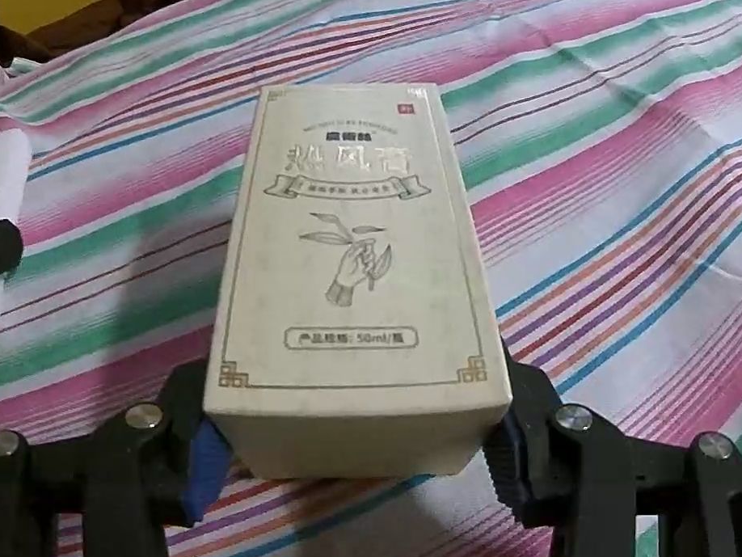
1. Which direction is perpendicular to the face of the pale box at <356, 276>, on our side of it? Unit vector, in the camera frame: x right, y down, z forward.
x=0.02, y=-0.56, z=-0.83
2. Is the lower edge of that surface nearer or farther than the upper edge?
nearer
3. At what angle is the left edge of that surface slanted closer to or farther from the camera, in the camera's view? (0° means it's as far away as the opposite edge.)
0 degrees
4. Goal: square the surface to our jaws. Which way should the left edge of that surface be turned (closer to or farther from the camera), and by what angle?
0 degrees
